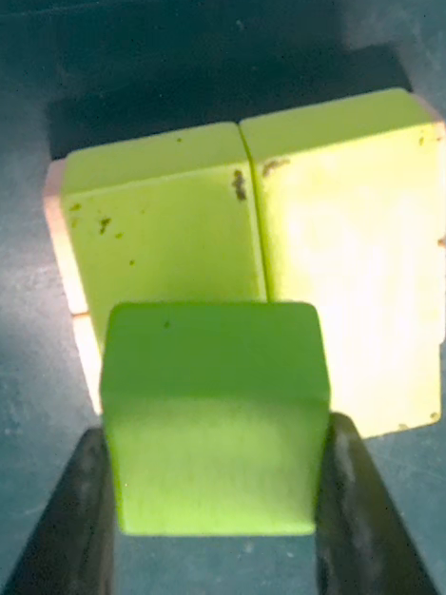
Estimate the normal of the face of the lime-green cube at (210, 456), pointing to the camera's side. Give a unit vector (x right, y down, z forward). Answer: x=-0.01, y=0.62, z=-0.79
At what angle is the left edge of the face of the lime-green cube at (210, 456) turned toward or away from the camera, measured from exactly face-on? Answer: away from the camera by 3 degrees
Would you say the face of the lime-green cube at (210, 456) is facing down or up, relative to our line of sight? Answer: down
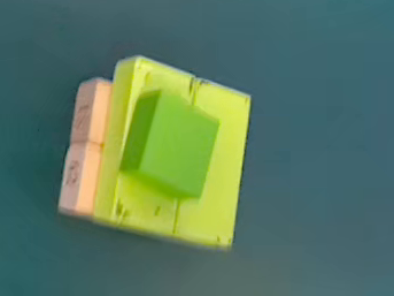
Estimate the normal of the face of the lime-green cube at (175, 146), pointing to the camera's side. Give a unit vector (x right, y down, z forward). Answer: x=0.59, y=-0.01, z=-0.81
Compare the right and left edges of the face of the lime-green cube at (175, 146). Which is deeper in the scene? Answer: the right edge
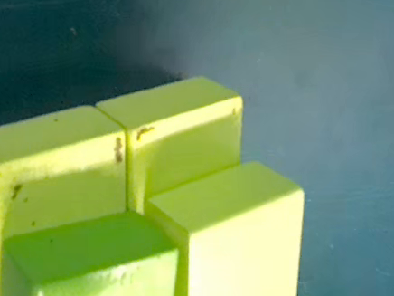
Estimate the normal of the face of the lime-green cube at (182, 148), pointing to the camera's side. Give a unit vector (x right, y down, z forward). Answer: x=0.62, y=0.24, z=-0.75
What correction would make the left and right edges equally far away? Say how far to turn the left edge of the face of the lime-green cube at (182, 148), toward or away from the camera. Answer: turn it away from the camera by 38 degrees
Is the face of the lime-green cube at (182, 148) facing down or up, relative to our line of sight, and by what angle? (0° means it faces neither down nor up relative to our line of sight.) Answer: down by 17 degrees
